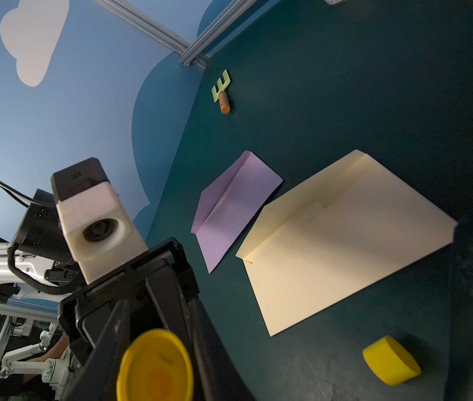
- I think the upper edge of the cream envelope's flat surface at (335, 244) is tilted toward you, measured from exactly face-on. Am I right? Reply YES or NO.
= NO
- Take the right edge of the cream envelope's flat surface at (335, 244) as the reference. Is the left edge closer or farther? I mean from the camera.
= Farther
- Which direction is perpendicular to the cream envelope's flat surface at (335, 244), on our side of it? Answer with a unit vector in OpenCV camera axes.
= (-0.72, -0.31, -0.62)
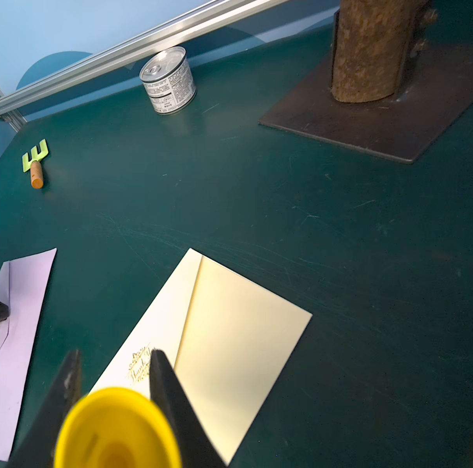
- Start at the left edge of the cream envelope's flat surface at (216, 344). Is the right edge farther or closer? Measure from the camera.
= Closer
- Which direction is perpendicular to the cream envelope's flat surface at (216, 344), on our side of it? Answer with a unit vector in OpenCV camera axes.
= (-0.13, -0.55, -0.82)
